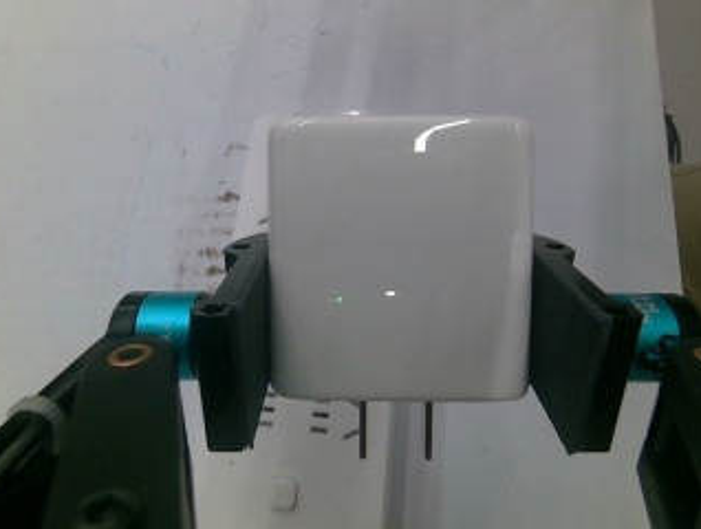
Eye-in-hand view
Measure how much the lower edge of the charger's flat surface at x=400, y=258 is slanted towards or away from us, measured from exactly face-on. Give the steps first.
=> Normal (right, down, forward): [-0.06, 0.13, -0.99]
Result: Away by 7 deg
